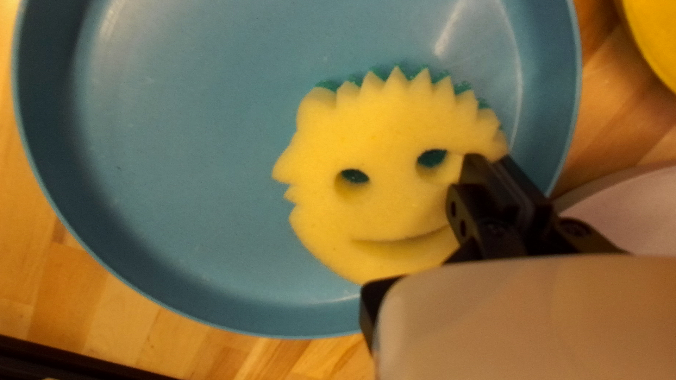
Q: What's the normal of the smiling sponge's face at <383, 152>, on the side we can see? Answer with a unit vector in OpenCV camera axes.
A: (-0.03, 0.43, -0.90)
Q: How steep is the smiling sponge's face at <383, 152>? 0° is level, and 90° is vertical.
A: 8°
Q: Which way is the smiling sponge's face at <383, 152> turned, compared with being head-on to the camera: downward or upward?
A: Downward
